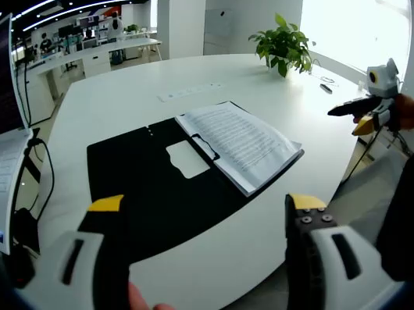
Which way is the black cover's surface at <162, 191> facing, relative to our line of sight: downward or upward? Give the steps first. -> Normal (right, down, forward): (0.04, -0.69, -0.72)
Result: Up.
